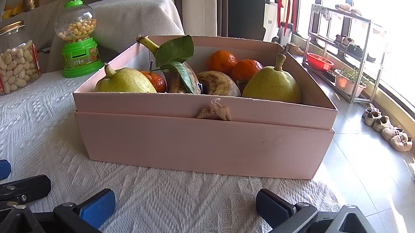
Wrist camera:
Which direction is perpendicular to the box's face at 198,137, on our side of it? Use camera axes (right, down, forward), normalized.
[-0.04, 0.47, -0.88]
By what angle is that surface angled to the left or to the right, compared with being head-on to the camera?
Left by 5°.
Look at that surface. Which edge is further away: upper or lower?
Lower.
